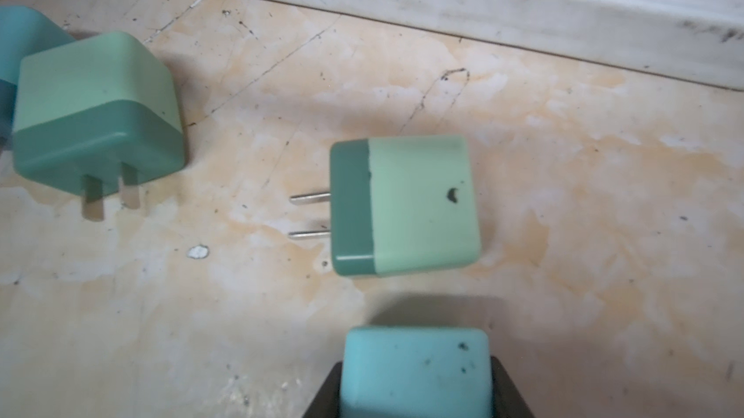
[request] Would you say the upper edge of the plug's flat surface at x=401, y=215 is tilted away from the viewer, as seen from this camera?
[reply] Yes
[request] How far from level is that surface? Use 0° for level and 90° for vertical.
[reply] 3 degrees
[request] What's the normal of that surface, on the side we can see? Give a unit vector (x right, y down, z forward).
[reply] x=-0.10, y=-0.26, z=-0.96
